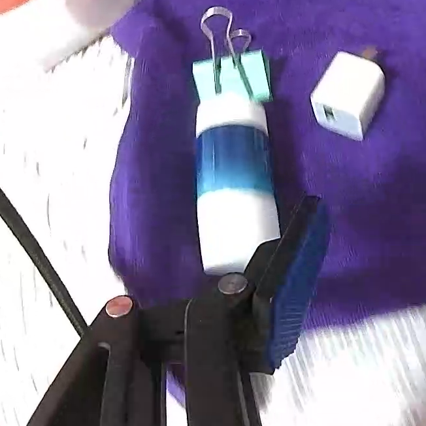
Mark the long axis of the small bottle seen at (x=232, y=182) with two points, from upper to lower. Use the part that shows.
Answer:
(x=231, y=91) and (x=239, y=273)
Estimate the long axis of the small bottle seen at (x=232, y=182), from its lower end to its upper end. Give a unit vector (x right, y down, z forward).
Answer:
[-0.02, -0.95, 0.30]
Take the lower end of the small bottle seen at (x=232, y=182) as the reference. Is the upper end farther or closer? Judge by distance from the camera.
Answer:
farther
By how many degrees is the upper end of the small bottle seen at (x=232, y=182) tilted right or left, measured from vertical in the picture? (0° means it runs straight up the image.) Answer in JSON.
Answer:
{"direction": "left", "degrees": 2}
